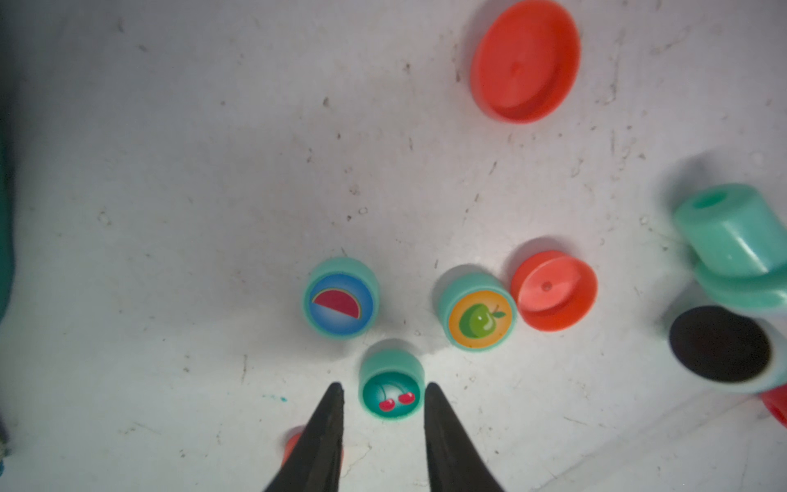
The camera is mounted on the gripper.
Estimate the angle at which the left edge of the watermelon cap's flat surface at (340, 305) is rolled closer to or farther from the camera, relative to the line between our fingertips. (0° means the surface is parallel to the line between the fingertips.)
2° closer to the camera
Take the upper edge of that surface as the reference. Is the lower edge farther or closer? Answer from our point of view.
farther
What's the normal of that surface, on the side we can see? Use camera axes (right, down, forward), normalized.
[0.05, 0.33, -0.94]
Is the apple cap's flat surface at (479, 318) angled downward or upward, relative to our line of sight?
downward
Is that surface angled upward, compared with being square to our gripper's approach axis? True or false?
true
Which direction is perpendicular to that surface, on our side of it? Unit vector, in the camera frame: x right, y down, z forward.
[0.04, 0.32, -0.95]
